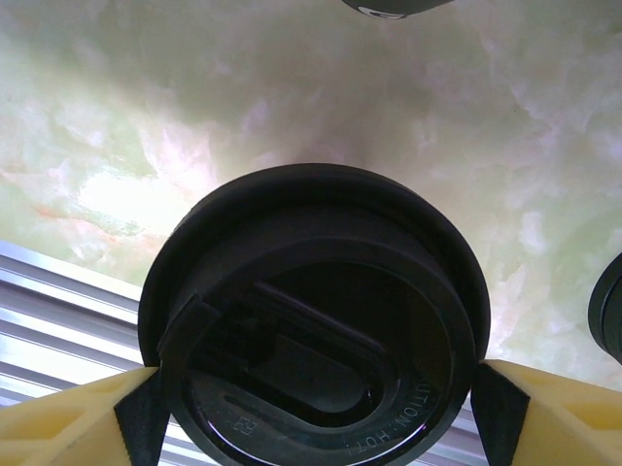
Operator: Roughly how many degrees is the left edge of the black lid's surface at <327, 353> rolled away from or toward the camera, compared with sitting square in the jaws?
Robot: Toward by 5°.
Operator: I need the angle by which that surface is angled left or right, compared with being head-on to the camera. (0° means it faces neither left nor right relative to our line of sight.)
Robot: Right by 8°.
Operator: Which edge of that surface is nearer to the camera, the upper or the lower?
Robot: Upper.
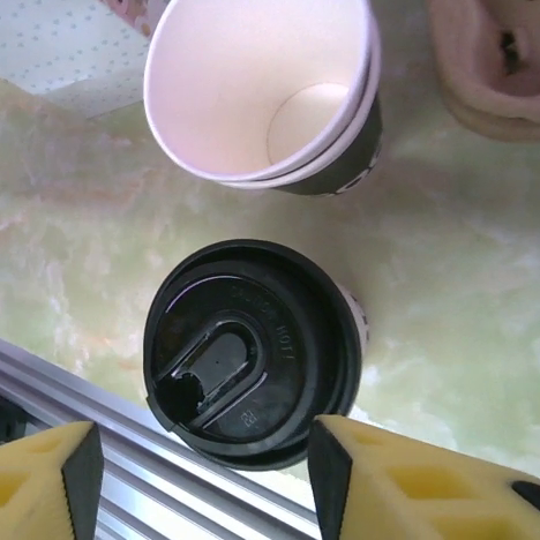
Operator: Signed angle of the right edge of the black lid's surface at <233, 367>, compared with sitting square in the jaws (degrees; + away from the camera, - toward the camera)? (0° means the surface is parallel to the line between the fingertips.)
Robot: -27
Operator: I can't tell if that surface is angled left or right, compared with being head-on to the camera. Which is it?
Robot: Left.
